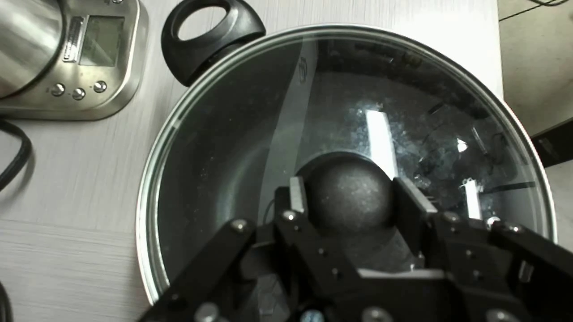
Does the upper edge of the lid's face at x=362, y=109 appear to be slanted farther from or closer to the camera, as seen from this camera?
farther from the camera
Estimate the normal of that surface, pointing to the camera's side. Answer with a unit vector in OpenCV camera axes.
x=-0.11, y=-0.11, z=-0.99
